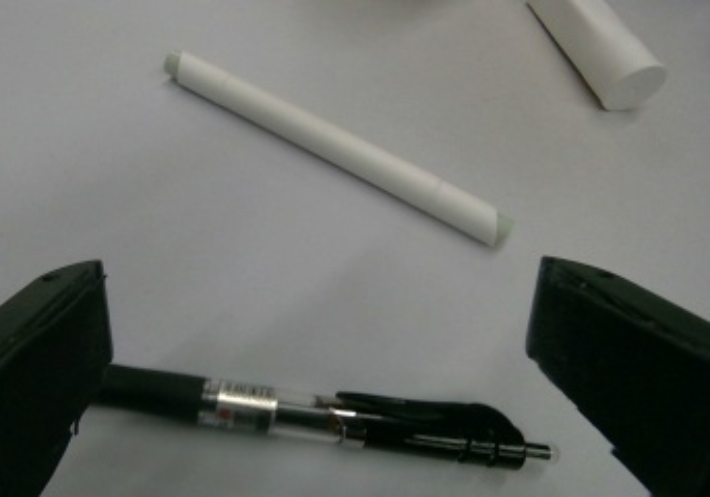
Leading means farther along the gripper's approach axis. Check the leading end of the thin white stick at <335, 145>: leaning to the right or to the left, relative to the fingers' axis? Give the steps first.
Ends: left <166, 58>; right <506, 234>
Axis, right to left (right, down, forward): x=-0.87, y=-0.50, z=0.02
Fingers: x=-0.17, y=-0.32, z=0.93
Result: left
